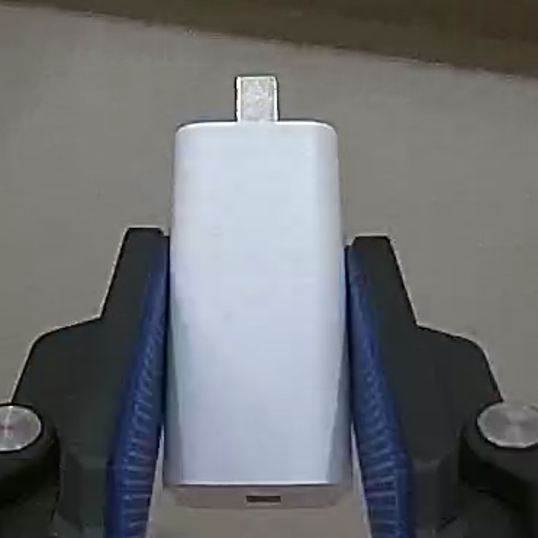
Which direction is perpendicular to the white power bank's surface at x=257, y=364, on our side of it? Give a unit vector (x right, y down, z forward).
x=-0.08, y=-0.20, z=-0.98
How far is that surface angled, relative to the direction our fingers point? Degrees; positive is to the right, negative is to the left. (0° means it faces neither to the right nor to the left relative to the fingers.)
-8
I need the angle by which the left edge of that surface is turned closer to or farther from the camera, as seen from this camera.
5 degrees farther.
